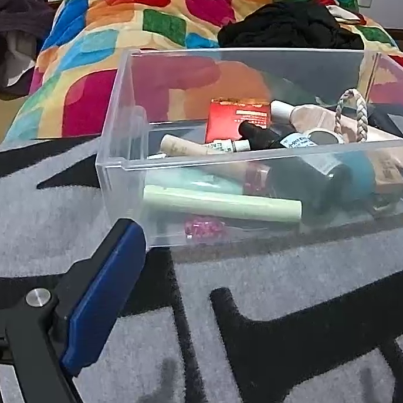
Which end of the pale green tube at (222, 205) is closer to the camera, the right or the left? Left
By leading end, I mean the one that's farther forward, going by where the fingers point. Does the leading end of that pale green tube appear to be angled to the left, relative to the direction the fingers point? No
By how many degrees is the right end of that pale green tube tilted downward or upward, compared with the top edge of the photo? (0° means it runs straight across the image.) 7 deg down
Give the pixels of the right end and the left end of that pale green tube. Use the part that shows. (302, 213) and (143, 195)
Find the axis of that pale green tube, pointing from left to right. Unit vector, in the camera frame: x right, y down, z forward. x=0.94, y=0.11, z=0.32
